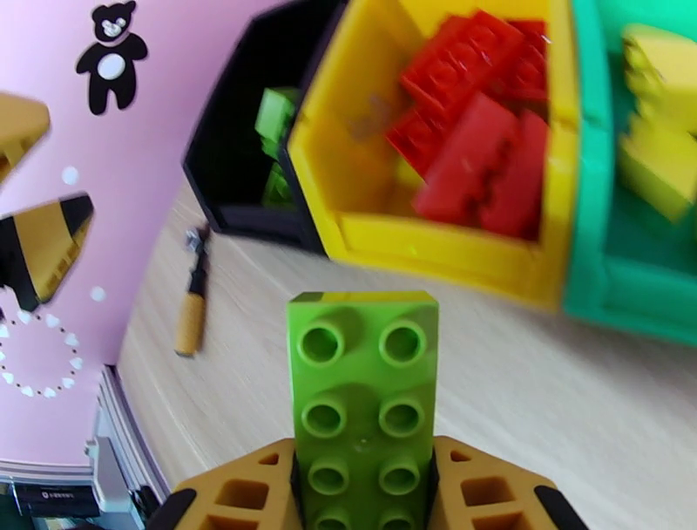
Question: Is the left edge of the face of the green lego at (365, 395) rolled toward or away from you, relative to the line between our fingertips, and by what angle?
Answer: 0°

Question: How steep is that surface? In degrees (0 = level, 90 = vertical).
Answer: 36°

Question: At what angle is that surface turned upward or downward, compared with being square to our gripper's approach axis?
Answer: 24° up

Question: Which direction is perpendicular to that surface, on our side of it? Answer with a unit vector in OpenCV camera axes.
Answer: [-0.03, 0.03, -1.00]

